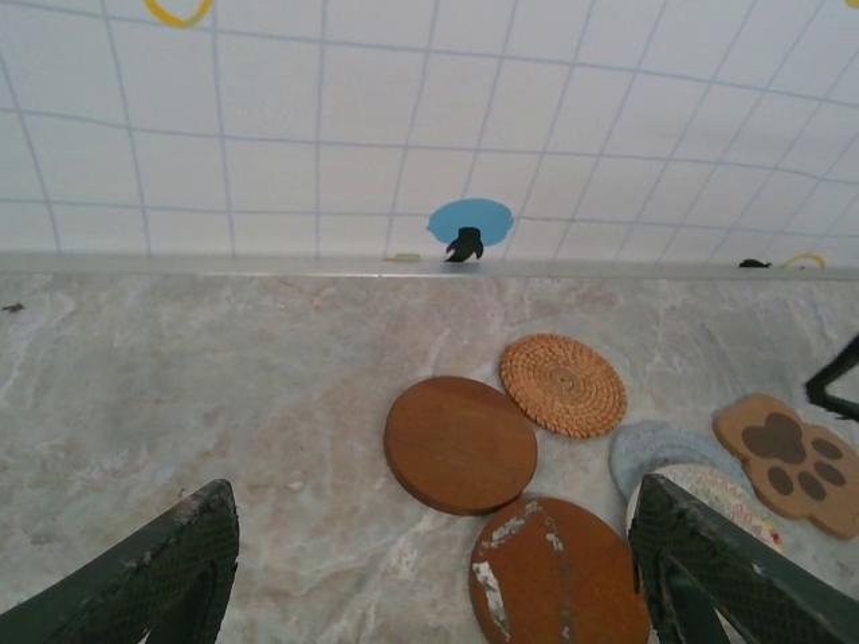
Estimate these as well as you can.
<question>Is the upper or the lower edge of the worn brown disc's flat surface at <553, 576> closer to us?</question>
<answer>the lower edge</answer>
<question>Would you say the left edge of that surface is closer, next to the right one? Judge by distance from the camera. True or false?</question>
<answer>true</answer>
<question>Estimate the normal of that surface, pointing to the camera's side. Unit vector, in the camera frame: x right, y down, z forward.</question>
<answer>[0.18, -0.70, -0.69]</answer>
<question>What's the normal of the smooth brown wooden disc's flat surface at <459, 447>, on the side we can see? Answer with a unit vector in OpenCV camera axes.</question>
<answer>[0.17, -0.70, -0.69]</answer>
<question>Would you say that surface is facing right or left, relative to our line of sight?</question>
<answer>right</answer>
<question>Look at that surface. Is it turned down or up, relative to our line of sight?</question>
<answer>up</answer>
